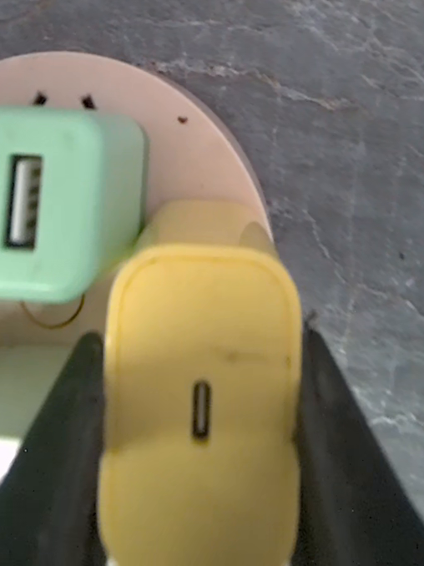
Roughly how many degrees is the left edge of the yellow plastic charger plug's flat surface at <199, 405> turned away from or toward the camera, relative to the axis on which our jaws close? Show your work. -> Normal (right, down, forward): x=-0.01, y=0.22, z=-0.98
Line between the fingertips: x=1.00, y=0.00, z=0.03
Result: Away by 2 degrees
